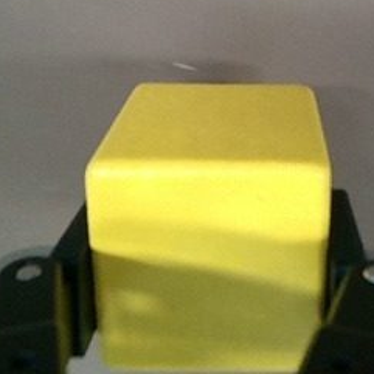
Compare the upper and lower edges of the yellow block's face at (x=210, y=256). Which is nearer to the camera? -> upper
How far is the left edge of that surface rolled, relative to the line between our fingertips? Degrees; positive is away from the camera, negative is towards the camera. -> 0
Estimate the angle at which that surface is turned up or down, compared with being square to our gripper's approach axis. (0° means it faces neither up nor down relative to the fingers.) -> 2 degrees down
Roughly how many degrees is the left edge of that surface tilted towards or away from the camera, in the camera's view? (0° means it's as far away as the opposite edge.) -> 5 degrees away
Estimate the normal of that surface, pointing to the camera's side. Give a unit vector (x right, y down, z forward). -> x=-0.11, y=0.44, z=-0.89
